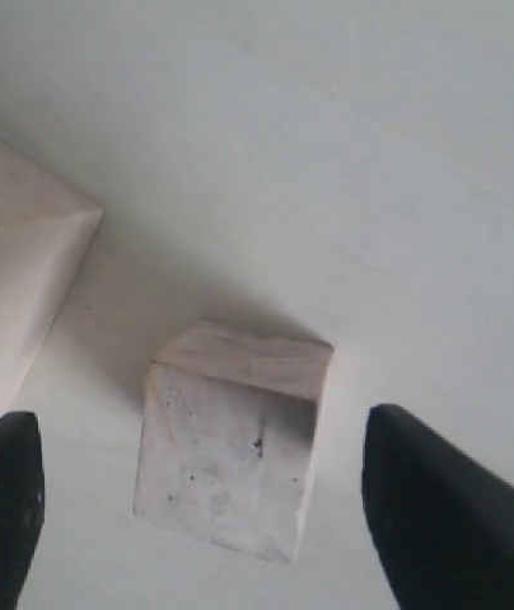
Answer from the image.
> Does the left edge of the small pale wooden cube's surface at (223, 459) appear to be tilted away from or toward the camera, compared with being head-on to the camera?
away from the camera
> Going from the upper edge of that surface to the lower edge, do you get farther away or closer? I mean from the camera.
farther away
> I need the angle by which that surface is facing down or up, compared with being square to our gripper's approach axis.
9° up
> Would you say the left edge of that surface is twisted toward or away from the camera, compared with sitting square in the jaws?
away from the camera
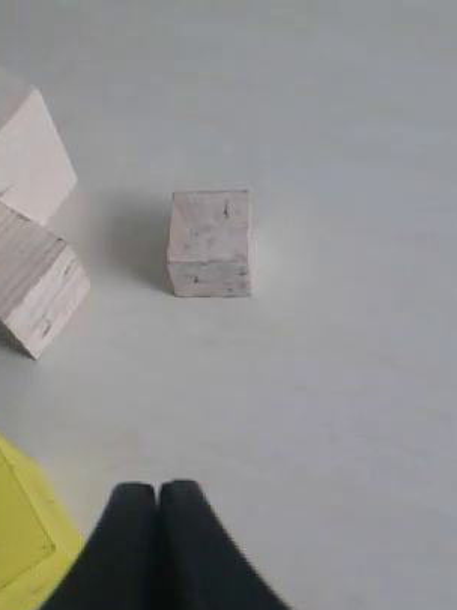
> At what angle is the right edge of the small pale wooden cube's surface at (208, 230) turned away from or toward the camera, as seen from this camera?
6° toward the camera
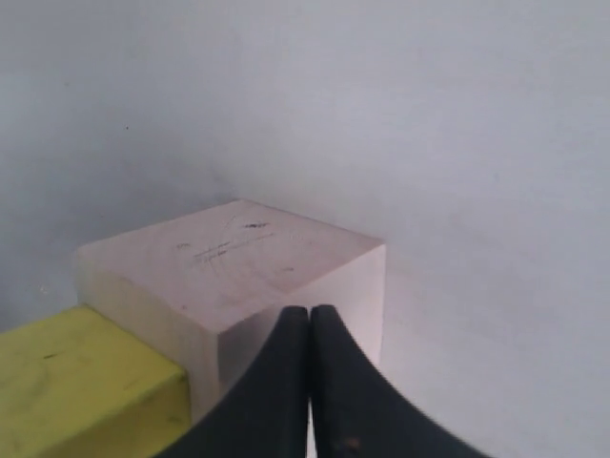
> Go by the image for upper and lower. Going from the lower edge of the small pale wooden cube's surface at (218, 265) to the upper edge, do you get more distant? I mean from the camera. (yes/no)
yes
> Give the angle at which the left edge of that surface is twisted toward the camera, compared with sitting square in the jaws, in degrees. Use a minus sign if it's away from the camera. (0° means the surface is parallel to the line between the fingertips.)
-1
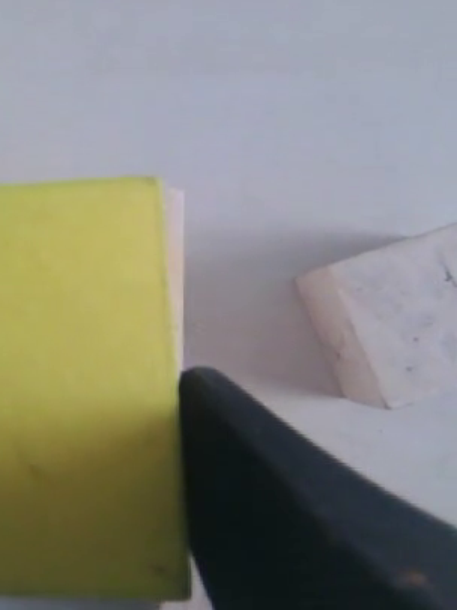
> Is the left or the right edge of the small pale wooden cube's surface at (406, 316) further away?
the right edge
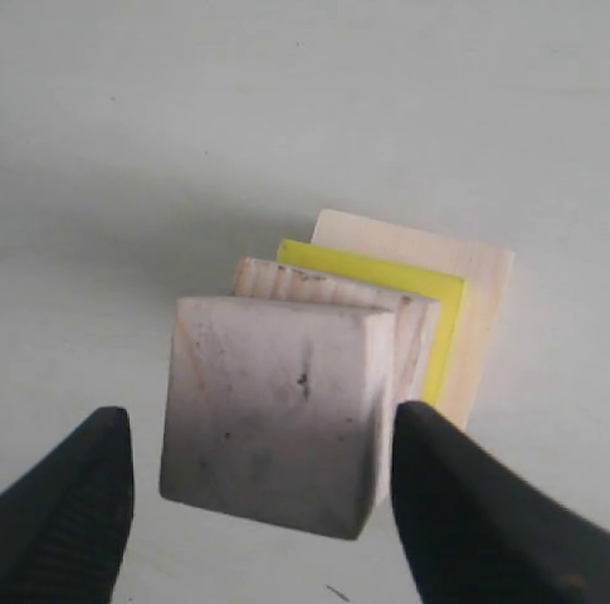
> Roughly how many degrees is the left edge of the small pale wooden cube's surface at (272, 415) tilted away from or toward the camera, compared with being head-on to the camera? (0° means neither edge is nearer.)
17° away from the camera
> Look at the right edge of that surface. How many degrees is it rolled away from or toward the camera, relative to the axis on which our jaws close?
20° toward the camera
